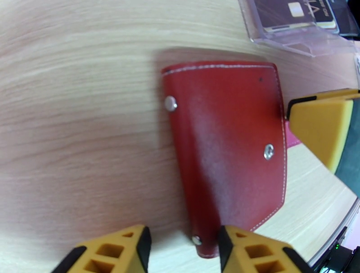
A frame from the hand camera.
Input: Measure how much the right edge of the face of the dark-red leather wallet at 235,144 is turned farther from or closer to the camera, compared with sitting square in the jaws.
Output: farther by 25°
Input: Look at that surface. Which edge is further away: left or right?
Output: right
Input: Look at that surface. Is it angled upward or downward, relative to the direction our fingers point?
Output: up
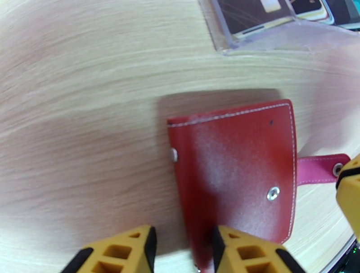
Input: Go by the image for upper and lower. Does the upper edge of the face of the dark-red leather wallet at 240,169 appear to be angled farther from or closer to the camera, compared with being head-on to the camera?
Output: closer
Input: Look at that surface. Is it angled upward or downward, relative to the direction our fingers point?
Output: up
